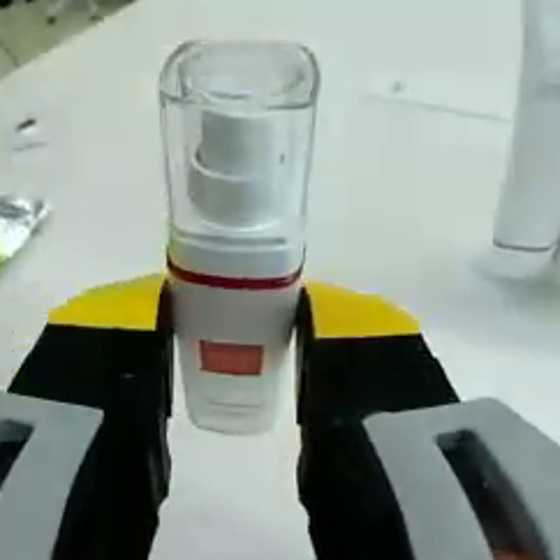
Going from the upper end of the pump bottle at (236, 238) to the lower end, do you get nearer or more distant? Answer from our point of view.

More distant.

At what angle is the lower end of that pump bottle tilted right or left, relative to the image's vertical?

1 degree left.

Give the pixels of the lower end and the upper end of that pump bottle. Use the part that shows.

(233, 434) and (237, 40)

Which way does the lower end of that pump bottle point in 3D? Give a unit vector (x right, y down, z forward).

[-0.05, 0.76, 0.65]

